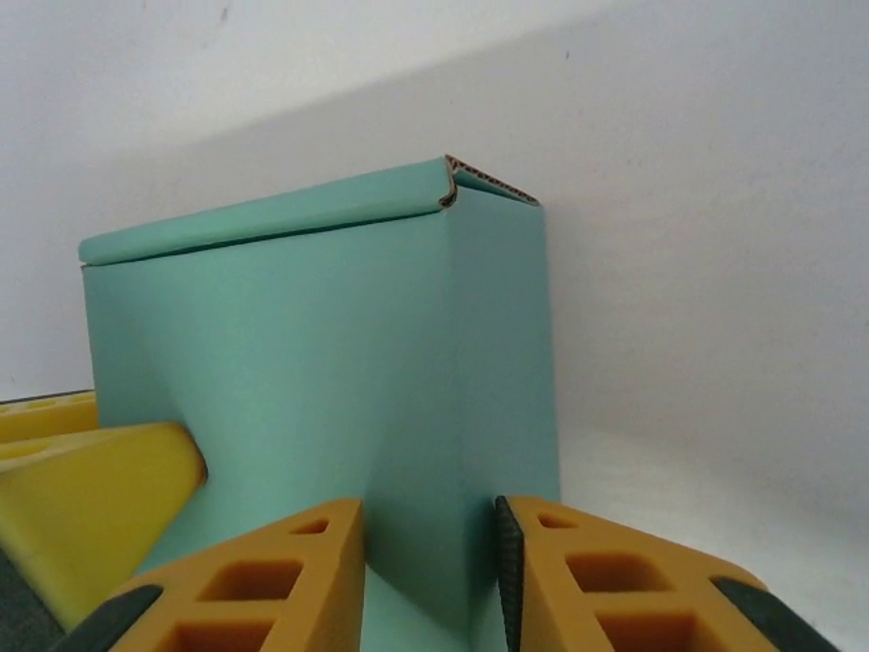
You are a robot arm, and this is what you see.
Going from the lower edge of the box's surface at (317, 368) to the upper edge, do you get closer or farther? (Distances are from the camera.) closer
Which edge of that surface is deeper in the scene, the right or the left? left
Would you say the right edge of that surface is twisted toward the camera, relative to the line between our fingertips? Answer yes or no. yes
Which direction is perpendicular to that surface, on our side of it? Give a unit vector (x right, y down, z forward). [-0.50, 0.09, -0.86]
